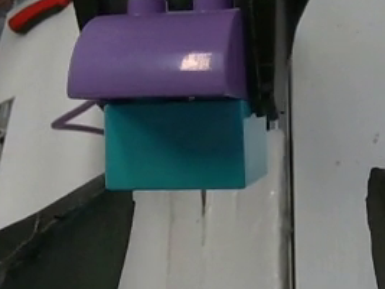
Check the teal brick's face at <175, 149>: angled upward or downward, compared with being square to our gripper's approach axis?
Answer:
Upward.
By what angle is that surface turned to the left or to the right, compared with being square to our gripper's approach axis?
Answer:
2 deg to the right.
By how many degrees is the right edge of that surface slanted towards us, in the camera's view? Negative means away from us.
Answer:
9
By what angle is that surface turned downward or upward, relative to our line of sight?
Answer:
11 deg downward.
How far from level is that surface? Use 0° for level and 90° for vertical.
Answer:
48 deg.
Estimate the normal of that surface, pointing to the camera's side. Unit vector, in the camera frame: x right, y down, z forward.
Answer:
(-0.12, 0.18, -0.98)
